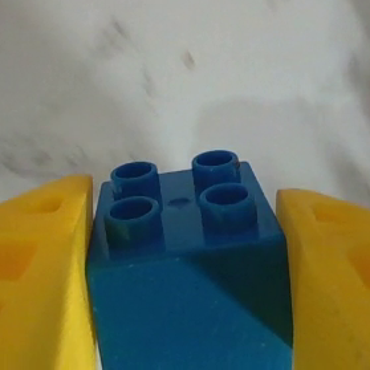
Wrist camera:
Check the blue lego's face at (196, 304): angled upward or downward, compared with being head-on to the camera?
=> down
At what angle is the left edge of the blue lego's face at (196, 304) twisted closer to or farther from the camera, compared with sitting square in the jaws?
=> 6° closer
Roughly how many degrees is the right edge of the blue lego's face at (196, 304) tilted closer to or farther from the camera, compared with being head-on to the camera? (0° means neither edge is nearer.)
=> 7° farther
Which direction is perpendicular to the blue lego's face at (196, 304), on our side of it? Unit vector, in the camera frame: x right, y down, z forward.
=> (0.08, 0.41, -0.91)
